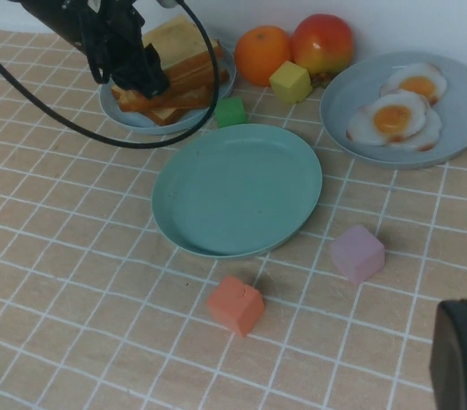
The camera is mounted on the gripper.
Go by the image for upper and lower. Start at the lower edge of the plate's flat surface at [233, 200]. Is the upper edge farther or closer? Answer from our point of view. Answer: farther
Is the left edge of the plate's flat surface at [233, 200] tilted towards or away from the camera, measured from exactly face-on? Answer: away
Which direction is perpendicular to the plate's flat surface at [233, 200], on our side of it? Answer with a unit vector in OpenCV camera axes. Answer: x=-0.21, y=-0.62, z=-0.76
